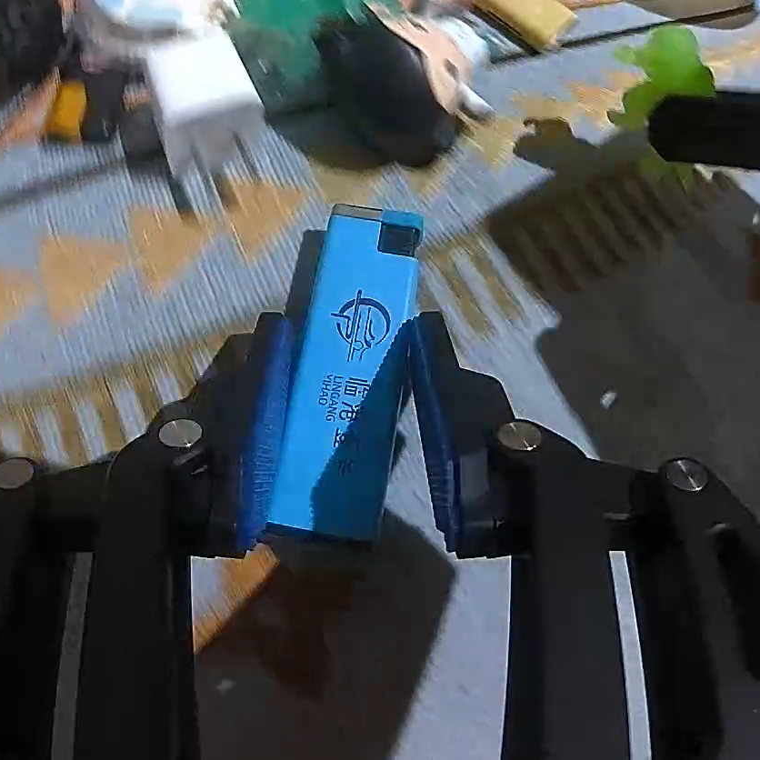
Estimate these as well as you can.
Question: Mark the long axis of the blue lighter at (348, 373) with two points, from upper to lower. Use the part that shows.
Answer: (373, 207) and (322, 536)

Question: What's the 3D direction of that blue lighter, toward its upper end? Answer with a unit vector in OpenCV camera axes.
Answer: x=0.12, y=-0.96, z=0.25

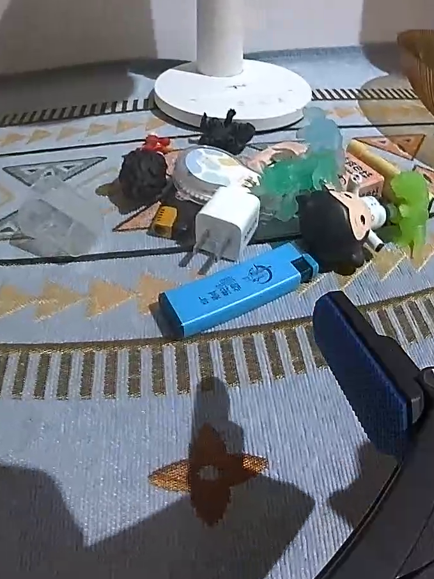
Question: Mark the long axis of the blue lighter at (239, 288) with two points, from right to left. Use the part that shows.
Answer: (313, 253) and (164, 320)

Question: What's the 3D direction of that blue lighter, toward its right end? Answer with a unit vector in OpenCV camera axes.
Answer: x=0.87, y=-0.36, z=0.35

